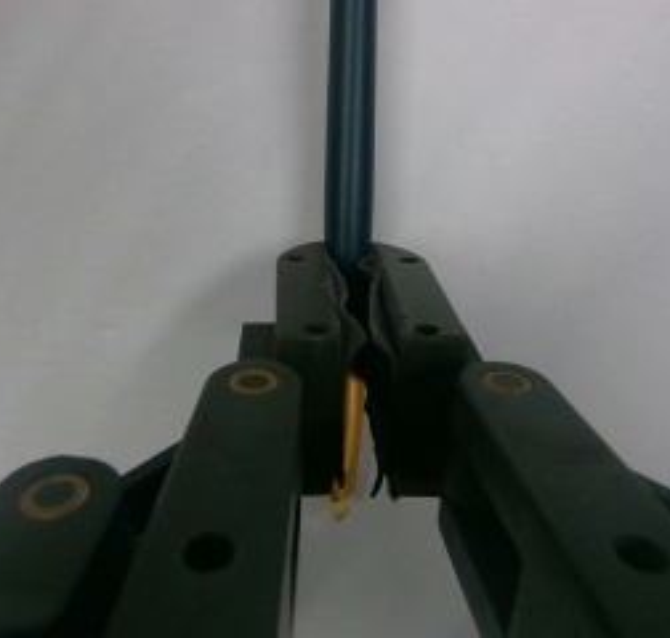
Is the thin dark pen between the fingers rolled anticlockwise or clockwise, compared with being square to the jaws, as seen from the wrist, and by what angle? 0°
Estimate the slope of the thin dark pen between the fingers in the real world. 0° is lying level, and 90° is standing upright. 3°
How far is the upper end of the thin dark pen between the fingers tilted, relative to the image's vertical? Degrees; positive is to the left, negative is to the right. -1
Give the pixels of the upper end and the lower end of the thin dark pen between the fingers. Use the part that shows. column 353, row 1 and column 347, row 269
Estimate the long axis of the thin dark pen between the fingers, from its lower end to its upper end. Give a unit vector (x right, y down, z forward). [0.02, -0.97, -0.24]
